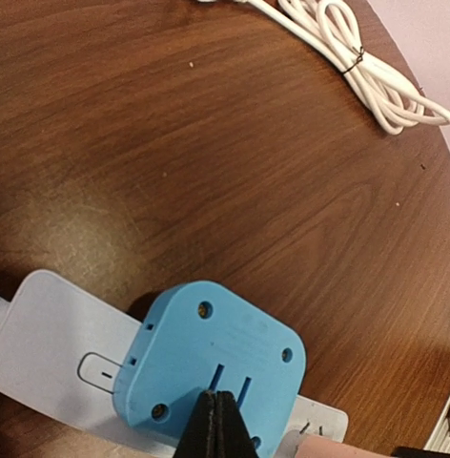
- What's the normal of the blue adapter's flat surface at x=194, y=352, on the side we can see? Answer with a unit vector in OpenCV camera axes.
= x=0.51, y=-0.21, z=-0.83
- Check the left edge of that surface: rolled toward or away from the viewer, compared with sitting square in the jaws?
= toward the viewer
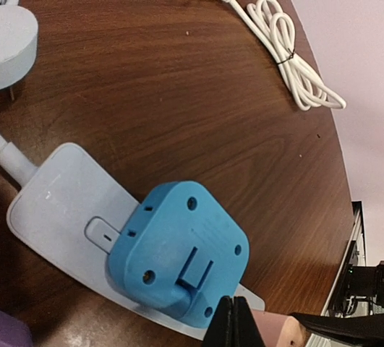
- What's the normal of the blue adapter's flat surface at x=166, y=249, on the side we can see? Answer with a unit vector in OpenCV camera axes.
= x=0.63, y=-0.10, z=-0.77
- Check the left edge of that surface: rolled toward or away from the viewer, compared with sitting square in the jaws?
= toward the viewer
